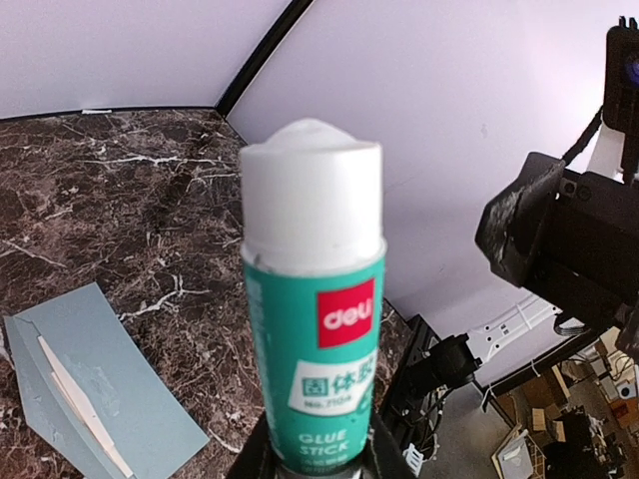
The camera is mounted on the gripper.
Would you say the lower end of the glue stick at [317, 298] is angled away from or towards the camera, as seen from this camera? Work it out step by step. Ends: lower [317, 477]; upper [316, 119]
Axis, upper to lower (right, down, forward): (0.00, 0.96, 0.29)
Result: away from the camera
